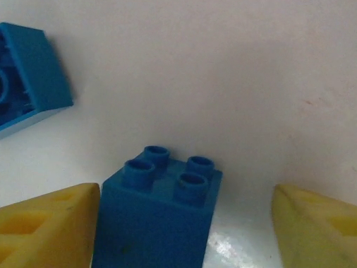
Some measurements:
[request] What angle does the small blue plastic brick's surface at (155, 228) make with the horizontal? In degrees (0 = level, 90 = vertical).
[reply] 2 deg.
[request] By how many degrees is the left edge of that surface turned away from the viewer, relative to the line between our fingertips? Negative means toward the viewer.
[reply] 10
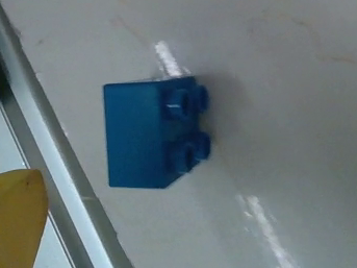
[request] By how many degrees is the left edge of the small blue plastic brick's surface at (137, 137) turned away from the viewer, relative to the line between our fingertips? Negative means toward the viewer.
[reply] 16
